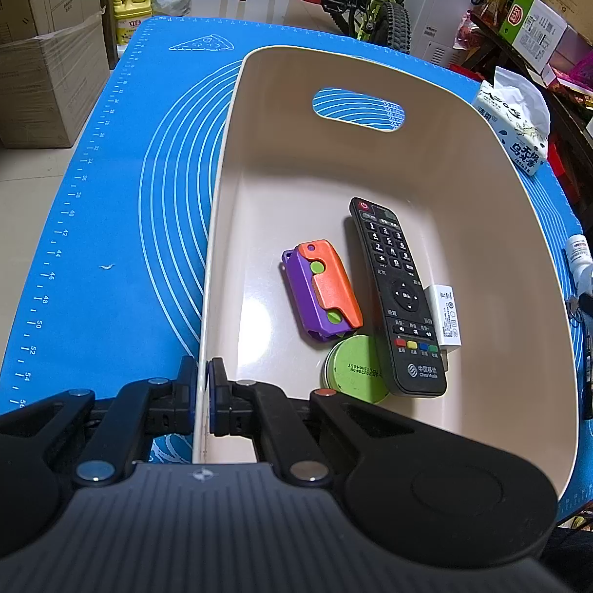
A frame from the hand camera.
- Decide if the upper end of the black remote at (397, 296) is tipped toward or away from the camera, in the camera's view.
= away
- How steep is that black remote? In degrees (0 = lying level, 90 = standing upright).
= 9°
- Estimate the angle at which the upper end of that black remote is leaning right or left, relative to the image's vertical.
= left by 12°
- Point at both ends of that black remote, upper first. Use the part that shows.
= (369, 192) and (415, 401)
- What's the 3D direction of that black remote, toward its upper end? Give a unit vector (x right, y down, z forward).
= x=-0.04, y=-0.83, z=0.55
